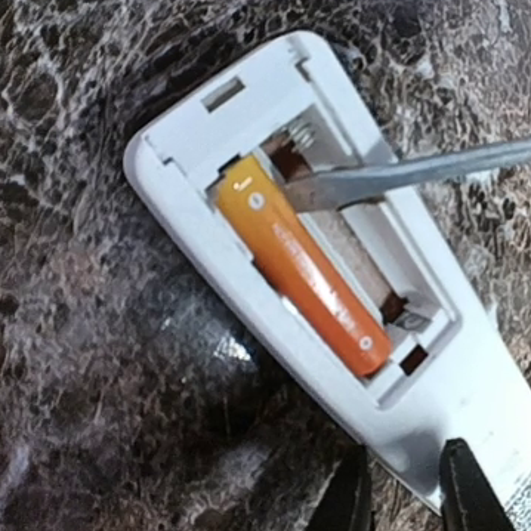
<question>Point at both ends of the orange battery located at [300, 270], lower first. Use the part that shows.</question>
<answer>[380, 367] and [225, 170]</answer>
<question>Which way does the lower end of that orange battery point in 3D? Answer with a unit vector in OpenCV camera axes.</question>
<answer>[0.60, 0.74, 0.30]</answer>
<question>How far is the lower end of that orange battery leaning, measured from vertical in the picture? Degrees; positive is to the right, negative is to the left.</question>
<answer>38</answer>
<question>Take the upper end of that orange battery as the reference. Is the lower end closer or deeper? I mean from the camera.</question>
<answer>Deeper</answer>
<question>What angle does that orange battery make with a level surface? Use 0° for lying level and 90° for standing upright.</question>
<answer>3 degrees</answer>
